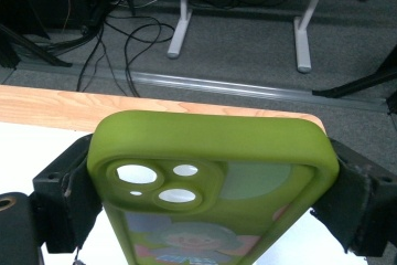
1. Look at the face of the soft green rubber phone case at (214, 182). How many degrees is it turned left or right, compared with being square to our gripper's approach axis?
2 degrees left.
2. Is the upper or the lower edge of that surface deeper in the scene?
Lower.
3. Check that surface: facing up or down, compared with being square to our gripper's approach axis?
Down.
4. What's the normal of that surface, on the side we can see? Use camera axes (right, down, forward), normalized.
(0.04, 0.72, -0.70)
